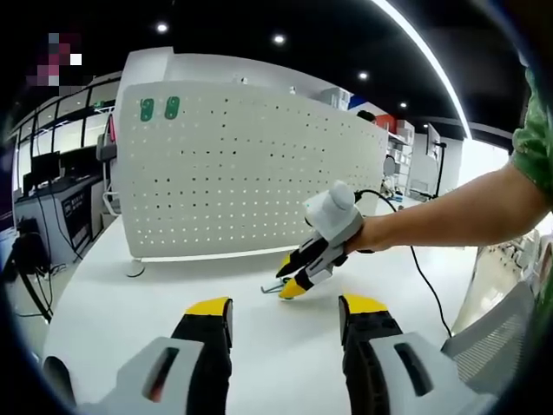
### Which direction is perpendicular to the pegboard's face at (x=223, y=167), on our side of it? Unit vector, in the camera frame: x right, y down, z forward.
x=0.39, y=0.31, z=-0.87

